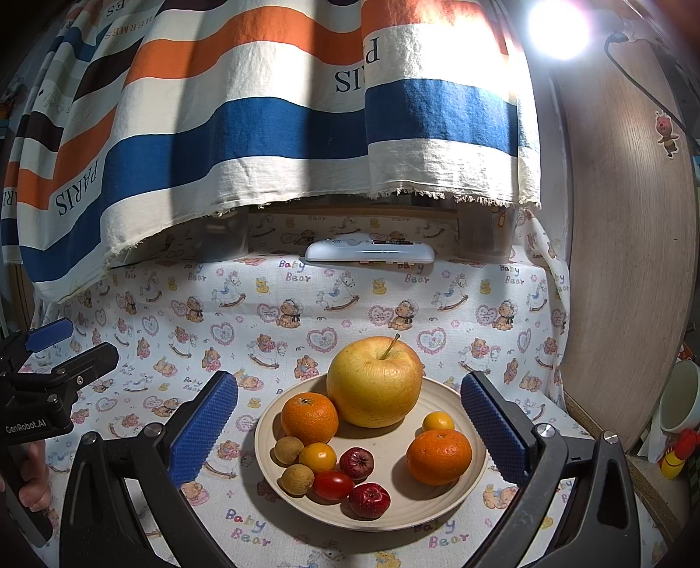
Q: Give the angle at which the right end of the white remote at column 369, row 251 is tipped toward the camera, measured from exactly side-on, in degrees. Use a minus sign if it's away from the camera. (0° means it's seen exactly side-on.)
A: 6
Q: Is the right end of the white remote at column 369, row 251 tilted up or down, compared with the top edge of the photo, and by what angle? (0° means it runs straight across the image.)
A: Down by 2°.
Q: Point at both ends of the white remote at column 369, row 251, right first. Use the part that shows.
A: column 434, row 254 and column 305, row 250
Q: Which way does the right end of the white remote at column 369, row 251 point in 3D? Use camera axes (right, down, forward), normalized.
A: x=0.99, y=0.04, z=-0.16
